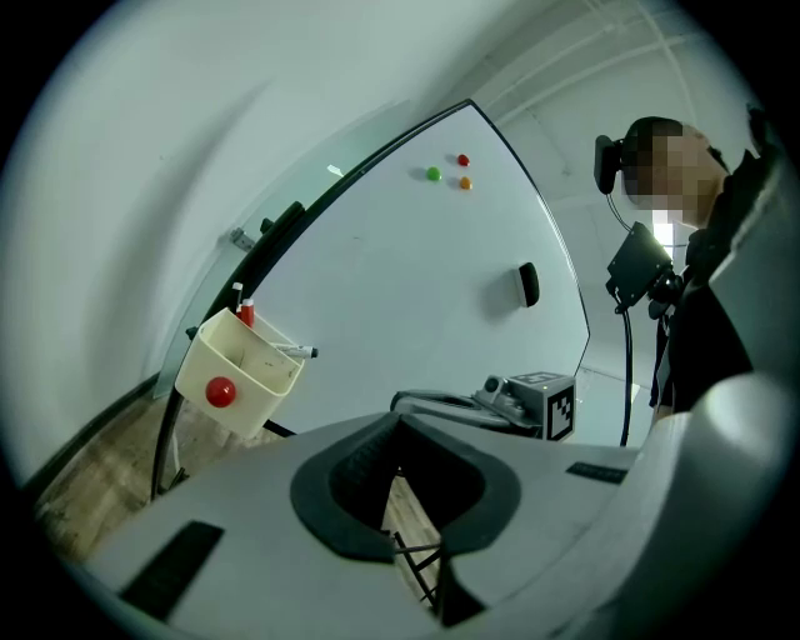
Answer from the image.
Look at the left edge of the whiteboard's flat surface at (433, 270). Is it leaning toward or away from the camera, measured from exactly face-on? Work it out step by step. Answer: Normal (right, down, forward): [0.36, 0.12, -0.92]
Result: toward
